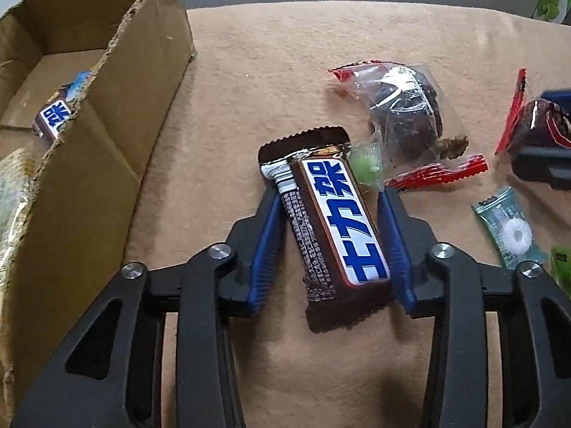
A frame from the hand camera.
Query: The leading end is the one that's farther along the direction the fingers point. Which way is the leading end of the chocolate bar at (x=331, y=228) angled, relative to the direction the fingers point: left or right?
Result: Left.
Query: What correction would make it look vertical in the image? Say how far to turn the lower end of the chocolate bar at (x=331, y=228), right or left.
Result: Turn it left by 17 degrees.
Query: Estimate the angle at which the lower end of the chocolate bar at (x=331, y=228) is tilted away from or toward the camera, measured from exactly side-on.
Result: Toward the camera by 16 degrees.
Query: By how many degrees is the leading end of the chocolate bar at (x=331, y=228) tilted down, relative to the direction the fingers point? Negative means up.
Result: -38
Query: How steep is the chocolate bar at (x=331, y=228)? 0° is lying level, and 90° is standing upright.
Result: 1 degree.
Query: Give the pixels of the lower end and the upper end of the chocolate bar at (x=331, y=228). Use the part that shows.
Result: (x=361, y=322) and (x=303, y=132)
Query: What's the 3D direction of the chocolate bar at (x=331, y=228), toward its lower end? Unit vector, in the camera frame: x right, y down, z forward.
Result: [0.21, 0.92, -0.33]
